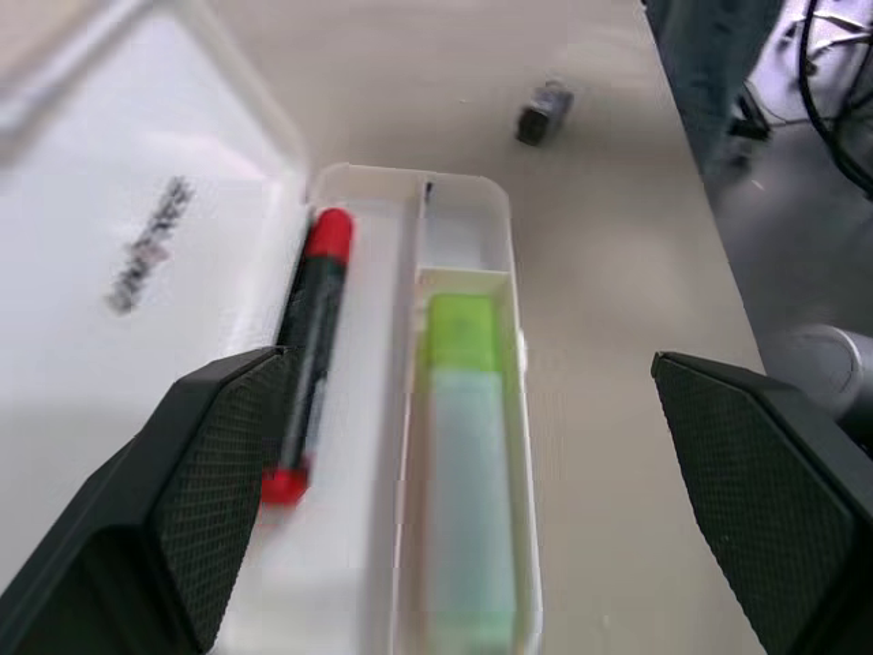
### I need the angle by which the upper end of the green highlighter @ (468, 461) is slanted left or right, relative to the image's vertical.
Left by 2 degrees.

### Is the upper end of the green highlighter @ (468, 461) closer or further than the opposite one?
Further.

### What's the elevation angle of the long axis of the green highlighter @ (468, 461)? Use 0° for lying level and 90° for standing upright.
0 degrees.

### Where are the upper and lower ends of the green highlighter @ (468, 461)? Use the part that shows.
(462, 293) and (475, 654)

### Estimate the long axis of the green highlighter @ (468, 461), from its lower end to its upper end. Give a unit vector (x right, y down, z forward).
[0.00, -0.80, 0.60]

